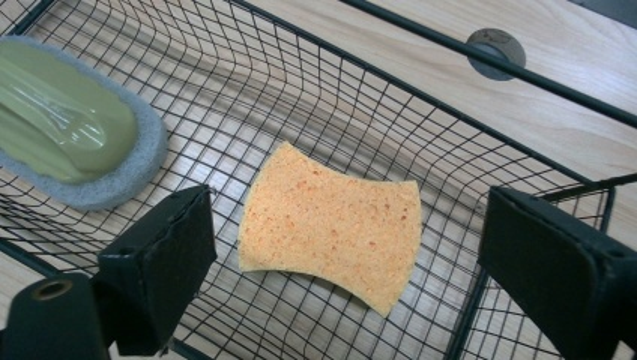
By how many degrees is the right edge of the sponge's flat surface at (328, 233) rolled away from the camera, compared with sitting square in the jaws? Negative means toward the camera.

3

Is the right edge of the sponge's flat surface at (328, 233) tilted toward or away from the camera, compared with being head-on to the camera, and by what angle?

5° away from the camera.

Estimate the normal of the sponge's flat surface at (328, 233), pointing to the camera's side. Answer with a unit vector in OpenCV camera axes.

(0.07, -0.29, -0.96)

